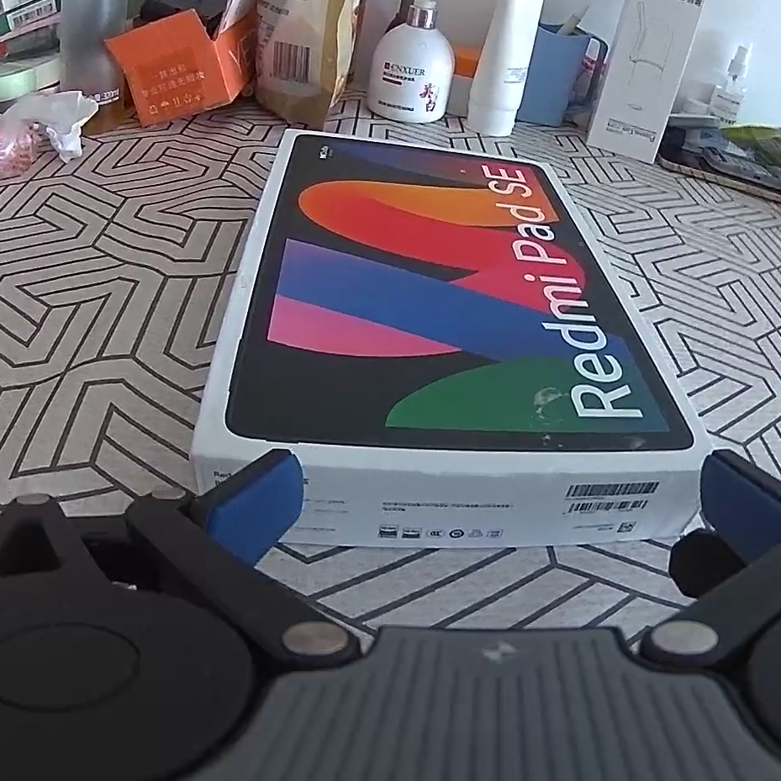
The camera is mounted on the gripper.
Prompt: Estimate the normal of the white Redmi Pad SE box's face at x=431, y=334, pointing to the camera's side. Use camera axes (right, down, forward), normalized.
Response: (0.12, -0.73, -0.67)

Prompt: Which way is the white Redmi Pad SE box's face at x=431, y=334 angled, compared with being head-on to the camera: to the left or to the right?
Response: to the right

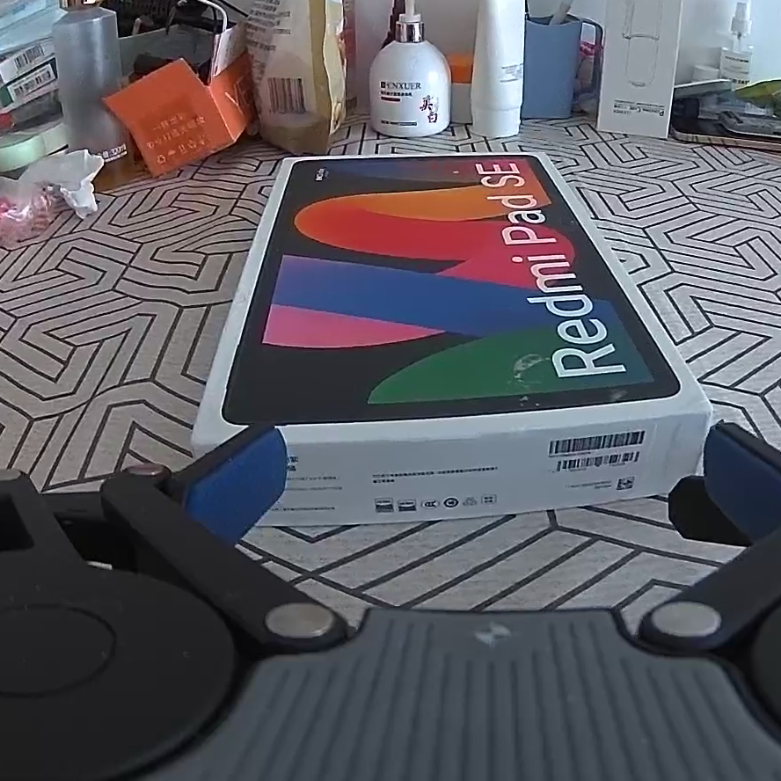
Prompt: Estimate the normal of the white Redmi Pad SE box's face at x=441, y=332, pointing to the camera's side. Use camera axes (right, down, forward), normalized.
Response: (-0.05, -0.77, -0.64)

